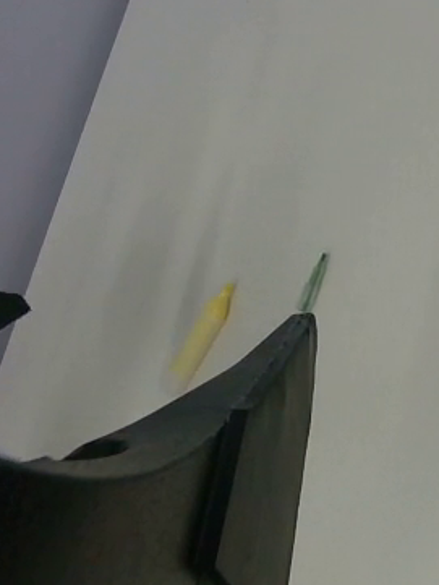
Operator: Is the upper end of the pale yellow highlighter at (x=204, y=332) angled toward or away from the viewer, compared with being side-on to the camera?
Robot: toward
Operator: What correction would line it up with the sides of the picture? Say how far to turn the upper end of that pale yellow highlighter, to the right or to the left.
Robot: turn it left by 29°
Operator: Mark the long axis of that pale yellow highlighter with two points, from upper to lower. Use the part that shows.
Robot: (x=232, y=283) and (x=175, y=384)
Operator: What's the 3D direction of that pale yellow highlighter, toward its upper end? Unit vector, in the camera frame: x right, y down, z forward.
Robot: x=0.45, y=-0.83, z=-0.32
